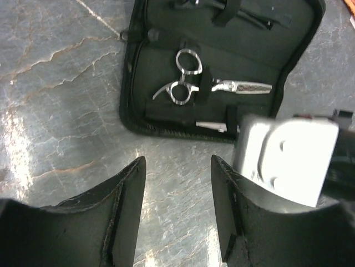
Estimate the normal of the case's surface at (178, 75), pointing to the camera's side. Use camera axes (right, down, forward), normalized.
x=0.45, y=0.15, z=-0.88
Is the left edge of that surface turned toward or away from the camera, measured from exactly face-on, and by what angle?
toward the camera by 27 degrees
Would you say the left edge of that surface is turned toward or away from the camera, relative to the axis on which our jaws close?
toward the camera
